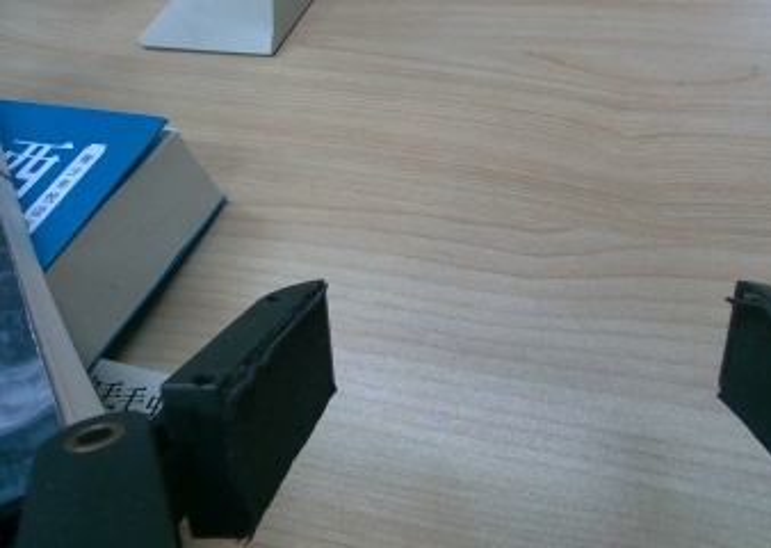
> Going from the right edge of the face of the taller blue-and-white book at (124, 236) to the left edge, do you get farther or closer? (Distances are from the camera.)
closer
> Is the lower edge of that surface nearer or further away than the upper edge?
further away
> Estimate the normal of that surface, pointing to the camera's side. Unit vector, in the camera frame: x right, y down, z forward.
(0.93, 0.19, -0.32)
